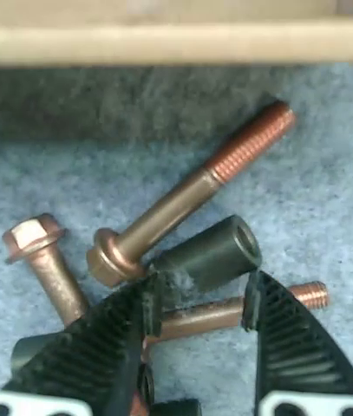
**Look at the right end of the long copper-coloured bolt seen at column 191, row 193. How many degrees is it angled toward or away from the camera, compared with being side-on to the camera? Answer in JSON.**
{"direction": "toward", "degrees": 12}

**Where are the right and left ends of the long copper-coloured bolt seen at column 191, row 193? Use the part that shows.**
column 290, row 108 and column 94, row 276

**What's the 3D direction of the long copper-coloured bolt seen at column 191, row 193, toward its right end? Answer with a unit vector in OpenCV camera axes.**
x=0.74, y=-0.63, z=-0.24

